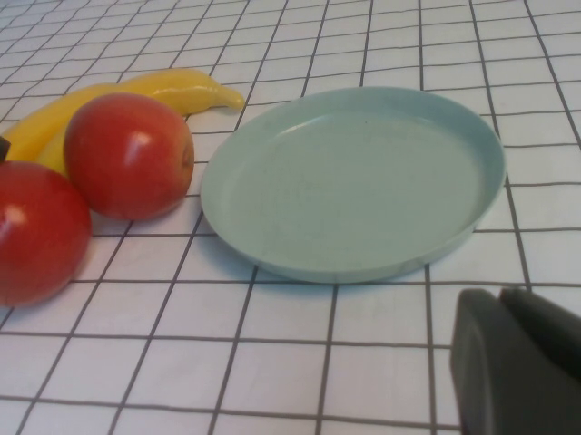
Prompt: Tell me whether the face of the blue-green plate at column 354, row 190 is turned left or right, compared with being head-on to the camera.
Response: Left

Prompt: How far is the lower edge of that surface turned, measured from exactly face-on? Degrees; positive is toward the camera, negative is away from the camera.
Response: 50

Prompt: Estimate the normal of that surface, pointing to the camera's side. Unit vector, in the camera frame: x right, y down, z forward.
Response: (-0.18, -0.73, -0.65)

